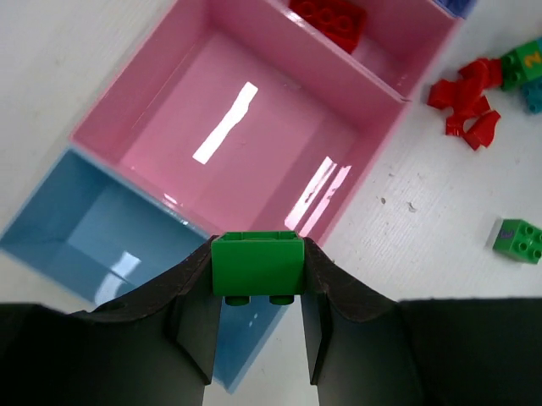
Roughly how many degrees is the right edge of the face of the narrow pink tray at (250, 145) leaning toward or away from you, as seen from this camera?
away from me by 4 deg

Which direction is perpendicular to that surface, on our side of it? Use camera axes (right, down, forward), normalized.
x=0.13, y=-0.03, z=-0.99

